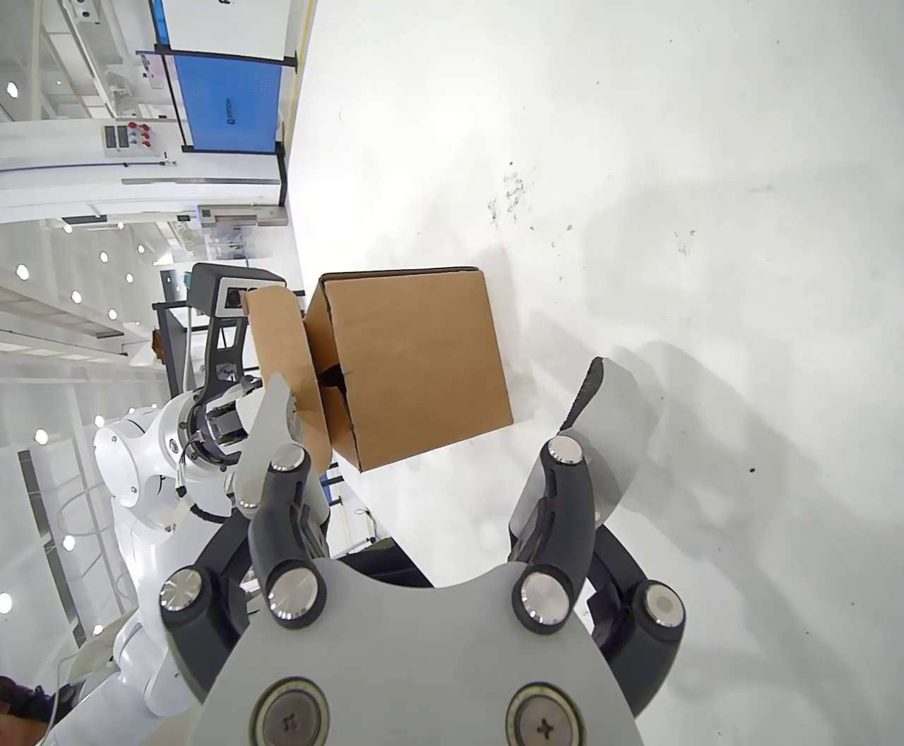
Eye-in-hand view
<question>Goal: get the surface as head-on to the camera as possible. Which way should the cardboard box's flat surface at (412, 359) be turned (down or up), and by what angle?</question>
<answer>turn it 2° down</answer>
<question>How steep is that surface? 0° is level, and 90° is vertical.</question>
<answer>90°</answer>
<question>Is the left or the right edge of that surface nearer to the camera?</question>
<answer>left</answer>
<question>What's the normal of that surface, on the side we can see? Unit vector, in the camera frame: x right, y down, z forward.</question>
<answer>[0.48, -0.01, -0.88]</answer>
